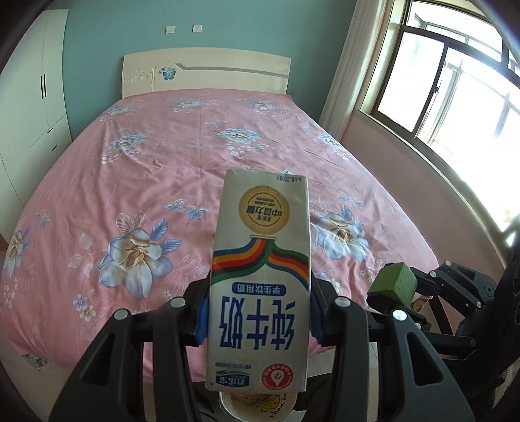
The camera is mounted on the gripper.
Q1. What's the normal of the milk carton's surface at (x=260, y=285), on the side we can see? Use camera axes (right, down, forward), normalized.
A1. x=0.09, y=-0.41, z=-0.91

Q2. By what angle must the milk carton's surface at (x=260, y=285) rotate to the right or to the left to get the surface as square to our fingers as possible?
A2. turn it to the left by 6°

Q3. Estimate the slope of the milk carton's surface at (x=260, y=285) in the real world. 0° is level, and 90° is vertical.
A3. 21°

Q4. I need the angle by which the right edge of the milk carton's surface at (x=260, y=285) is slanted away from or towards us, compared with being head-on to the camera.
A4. away from us by 5°

